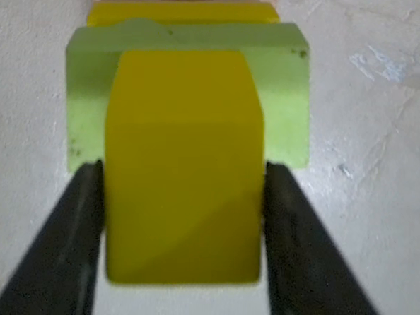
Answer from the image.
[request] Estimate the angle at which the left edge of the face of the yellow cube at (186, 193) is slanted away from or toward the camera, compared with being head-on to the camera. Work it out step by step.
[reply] Normal (right, down, forward): x=0.05, y=0.49, z=-0.87
Result: 0°.
